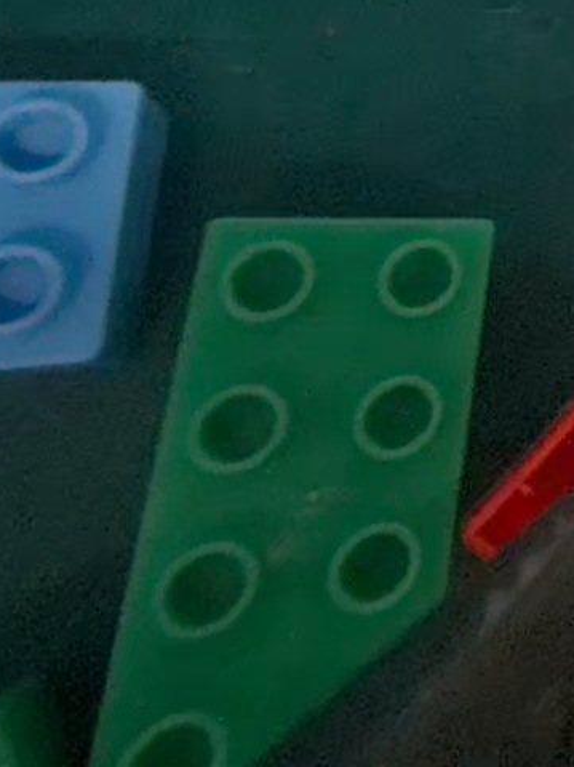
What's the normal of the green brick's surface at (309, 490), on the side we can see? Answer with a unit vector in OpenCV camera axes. (-0.08, -0.03, -1.00)
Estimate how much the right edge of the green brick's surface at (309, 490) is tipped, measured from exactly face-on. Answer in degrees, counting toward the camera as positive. 3
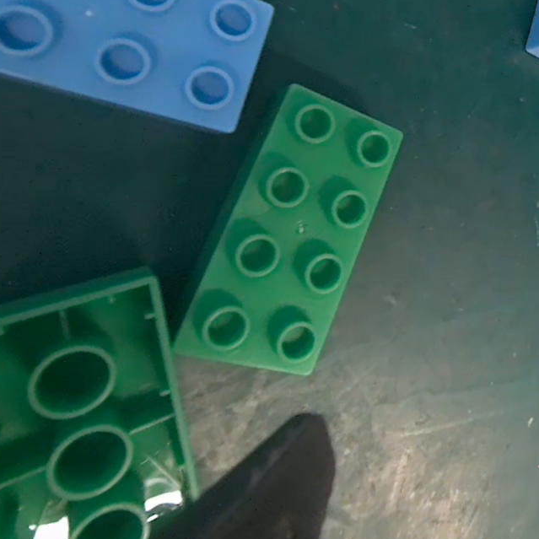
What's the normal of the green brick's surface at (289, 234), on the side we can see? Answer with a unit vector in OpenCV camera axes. (0.17, 0.18, -0.97)
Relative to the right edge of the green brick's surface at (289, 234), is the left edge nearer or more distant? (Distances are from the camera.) Nearer.
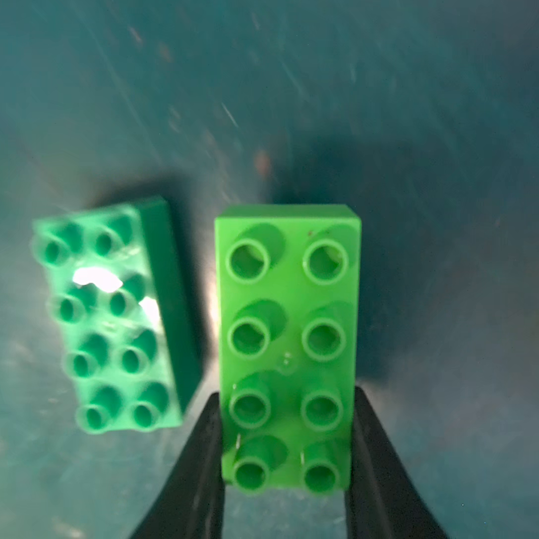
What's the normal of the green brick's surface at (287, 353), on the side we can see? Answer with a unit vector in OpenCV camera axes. (-0.04, 0.27, -0.96)
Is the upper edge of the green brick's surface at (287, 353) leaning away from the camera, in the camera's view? No.
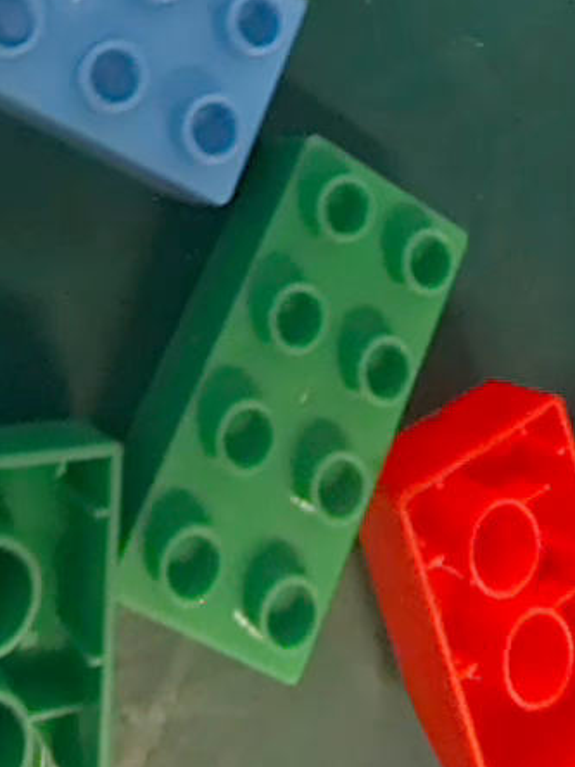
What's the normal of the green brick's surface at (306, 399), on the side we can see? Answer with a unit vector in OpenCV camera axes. (0.41, 0.20, -0.89)
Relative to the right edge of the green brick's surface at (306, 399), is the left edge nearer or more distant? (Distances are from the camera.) Nearer.
